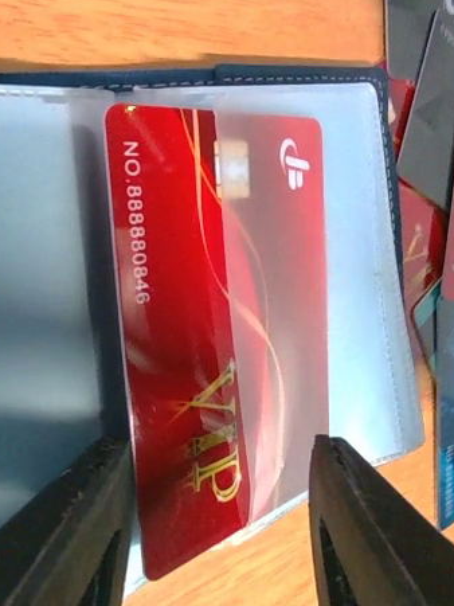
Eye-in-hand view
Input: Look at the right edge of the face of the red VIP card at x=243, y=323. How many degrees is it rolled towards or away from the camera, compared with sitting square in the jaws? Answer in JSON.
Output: {"direction": "away", "degrees": 46}
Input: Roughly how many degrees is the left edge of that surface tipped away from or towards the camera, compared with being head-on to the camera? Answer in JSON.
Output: {"direction": "towards", "degrees": 48}
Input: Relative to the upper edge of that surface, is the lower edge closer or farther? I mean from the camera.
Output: farther
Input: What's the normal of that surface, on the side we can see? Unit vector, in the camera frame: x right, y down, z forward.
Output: x=0.72, y=0.08, z=-0.69
